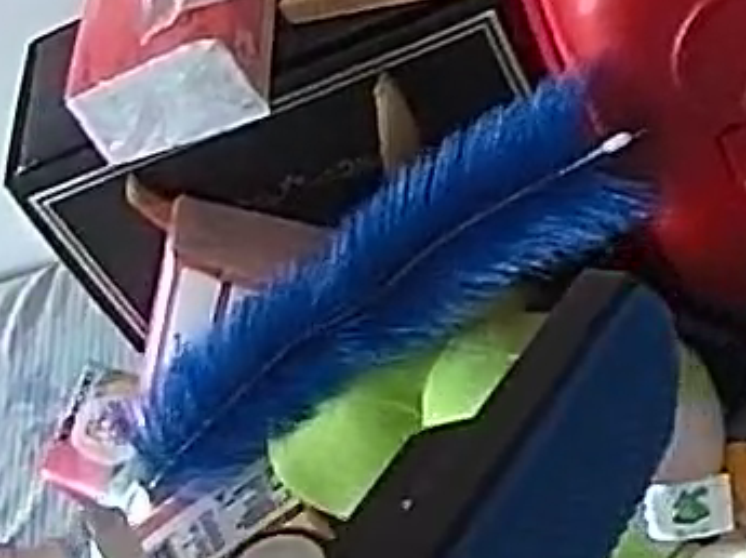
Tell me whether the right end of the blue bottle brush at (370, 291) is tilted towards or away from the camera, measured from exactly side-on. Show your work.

Ends: right (621, 114); left (128, 470)
Axis, left to right (right, down, forward): [0.70, -0.49, -0.53]
Result: Towards

